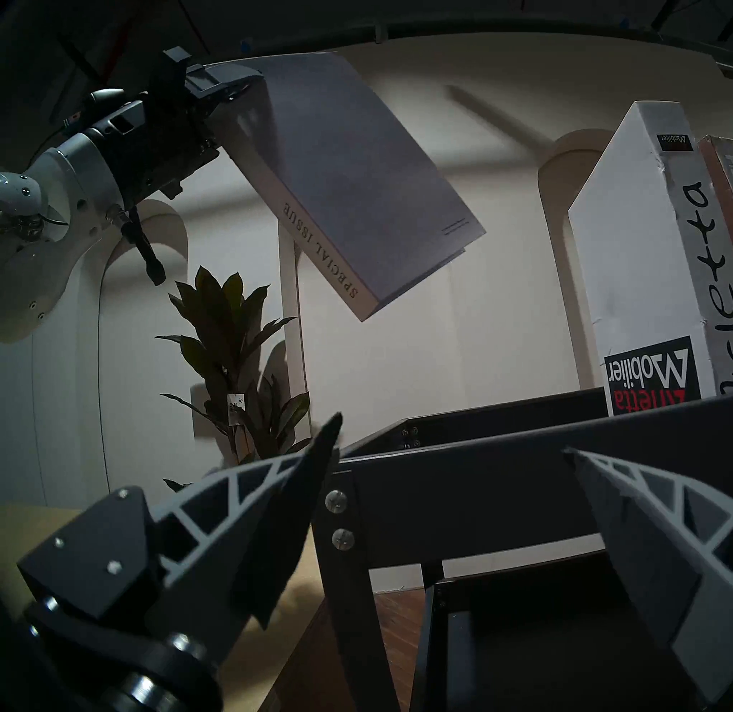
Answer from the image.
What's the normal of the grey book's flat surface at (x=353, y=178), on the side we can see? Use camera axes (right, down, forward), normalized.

[0.36, -0.32, -0.88]

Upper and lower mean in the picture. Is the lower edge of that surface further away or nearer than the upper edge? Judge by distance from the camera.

Nearer.

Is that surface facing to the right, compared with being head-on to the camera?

Yes.

